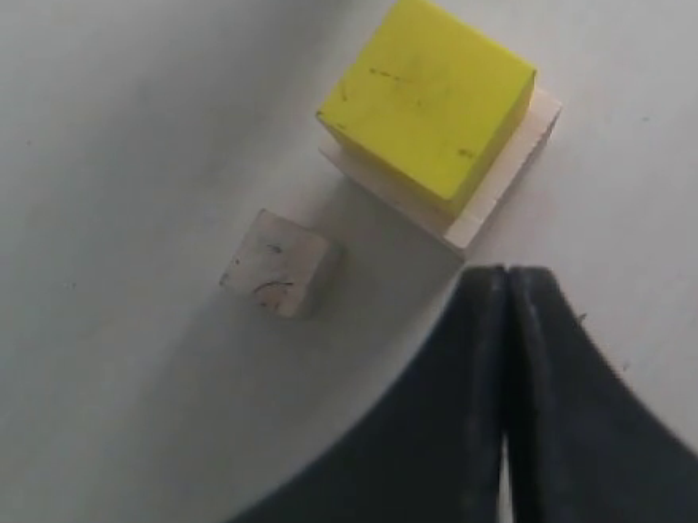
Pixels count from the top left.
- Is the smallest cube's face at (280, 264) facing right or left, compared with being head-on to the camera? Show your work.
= Normal (right, down, forward): (-0.15, -0.07, -0.99)
Result: left
